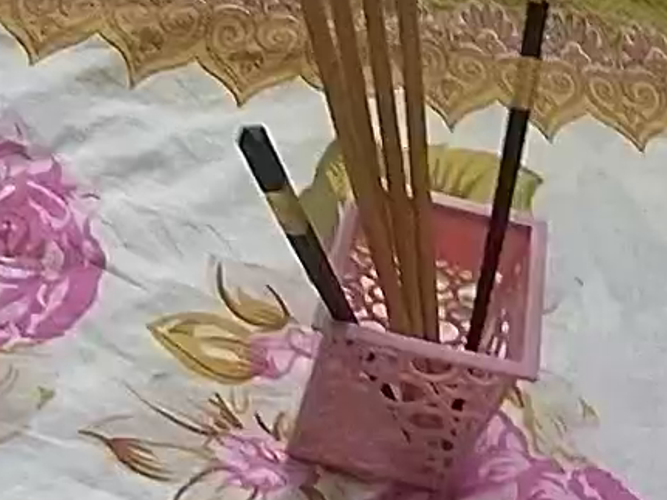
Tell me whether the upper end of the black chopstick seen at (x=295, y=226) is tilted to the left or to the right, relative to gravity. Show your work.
Ends: upper (x=244, y=126); lower (x=348, y=324)
Axis, lower to upper (right, down, forward): (-0.27, -0.56, -0.78)
Up: (0.19, -0.64, -0.75)
Result: Left

